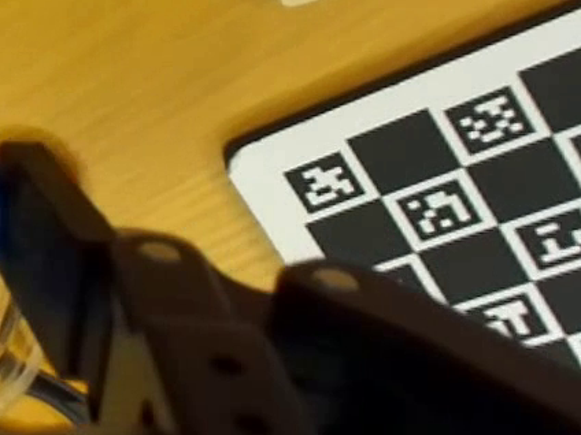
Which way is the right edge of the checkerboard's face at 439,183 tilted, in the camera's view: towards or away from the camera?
away
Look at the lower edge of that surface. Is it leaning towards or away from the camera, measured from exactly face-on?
away
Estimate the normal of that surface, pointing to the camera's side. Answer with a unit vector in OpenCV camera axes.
[0.15, 0.55, -0.82]
